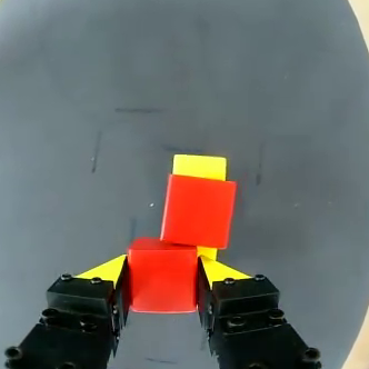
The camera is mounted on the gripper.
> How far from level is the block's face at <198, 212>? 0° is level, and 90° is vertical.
1 degree.
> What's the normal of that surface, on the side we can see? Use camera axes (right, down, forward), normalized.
x=-0.03, y=-0.05, z=-1.00
